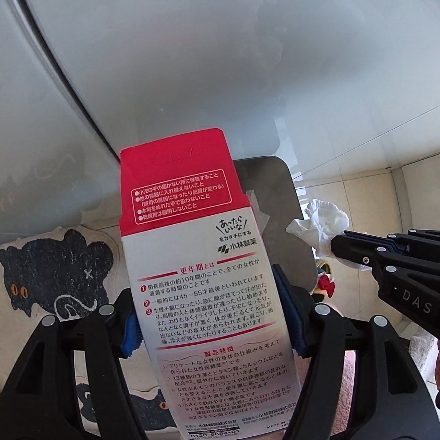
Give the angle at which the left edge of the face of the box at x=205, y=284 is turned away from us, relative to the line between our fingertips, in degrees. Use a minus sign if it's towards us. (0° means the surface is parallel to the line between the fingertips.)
-1
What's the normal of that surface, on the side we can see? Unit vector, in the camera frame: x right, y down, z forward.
x=0.06, y=-0.25, z=-0.97
